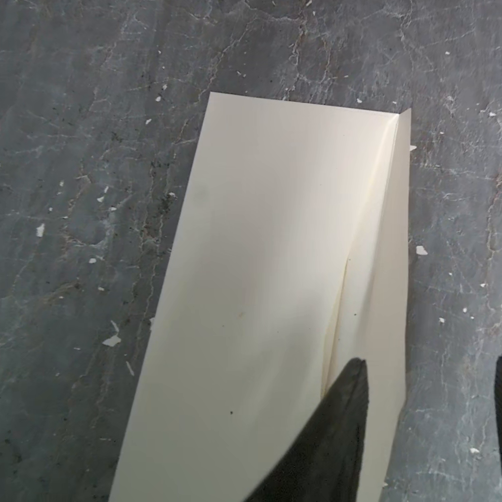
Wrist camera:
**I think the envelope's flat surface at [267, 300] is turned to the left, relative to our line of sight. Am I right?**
yep

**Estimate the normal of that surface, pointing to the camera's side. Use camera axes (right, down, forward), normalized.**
(-0.55, -0.03, -0.84)

